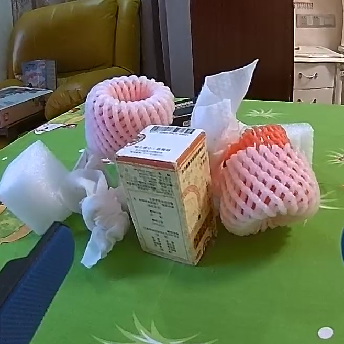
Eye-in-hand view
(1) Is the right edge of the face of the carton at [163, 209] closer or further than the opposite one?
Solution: closer
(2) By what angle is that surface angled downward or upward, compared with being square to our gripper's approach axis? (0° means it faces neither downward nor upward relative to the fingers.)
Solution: 13° downward
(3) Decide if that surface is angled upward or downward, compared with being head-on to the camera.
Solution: downward
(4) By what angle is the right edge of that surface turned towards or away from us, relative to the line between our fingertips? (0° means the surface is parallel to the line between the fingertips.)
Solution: 21° towards us
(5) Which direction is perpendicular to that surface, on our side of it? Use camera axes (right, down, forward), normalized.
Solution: [-0.45, 0.52, -0.73]
